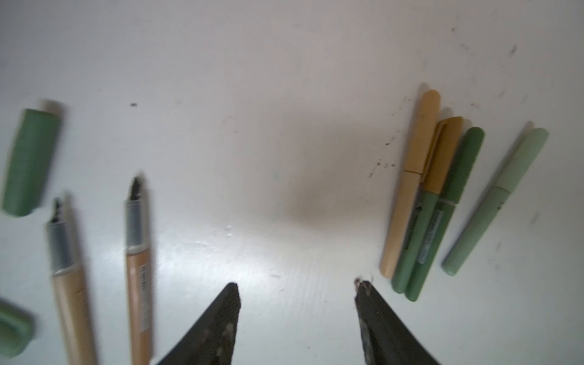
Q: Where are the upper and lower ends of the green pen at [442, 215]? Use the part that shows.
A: [477, 127] and [409, 299]
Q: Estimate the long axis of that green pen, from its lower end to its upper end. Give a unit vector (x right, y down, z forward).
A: [0.36, -0.93, -0.08]
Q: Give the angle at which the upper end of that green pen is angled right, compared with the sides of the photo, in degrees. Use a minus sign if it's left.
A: 21
